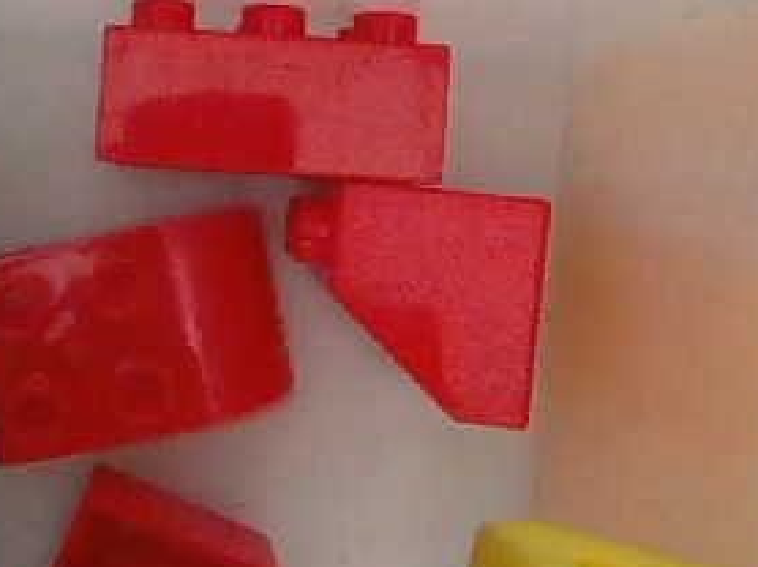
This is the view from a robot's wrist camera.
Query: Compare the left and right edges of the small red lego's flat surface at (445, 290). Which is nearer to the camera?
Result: Left
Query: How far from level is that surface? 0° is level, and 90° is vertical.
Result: 3°
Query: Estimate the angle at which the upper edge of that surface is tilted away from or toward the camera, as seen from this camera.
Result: 7° toward
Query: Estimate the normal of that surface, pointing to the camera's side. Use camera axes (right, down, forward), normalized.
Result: [0.15, 0.12, -0.98]
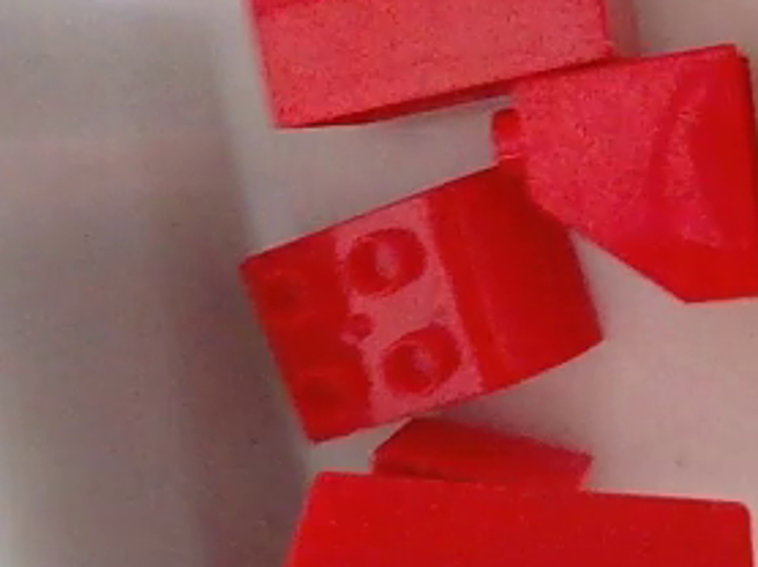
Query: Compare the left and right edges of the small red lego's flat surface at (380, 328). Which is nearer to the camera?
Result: Right
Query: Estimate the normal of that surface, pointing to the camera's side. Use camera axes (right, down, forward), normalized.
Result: [-0.38, 0.21, -0.90]
